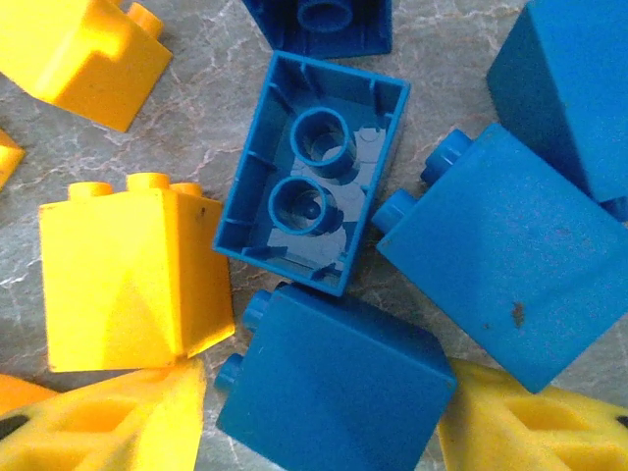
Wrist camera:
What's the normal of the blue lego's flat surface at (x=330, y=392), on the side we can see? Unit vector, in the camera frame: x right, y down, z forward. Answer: x=-0.21, y=0.00, z=-0.98
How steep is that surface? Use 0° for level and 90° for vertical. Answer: 1°.
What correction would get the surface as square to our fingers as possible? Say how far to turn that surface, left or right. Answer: Turn it 13° right.
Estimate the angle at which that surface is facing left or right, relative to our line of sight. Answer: 11° left.
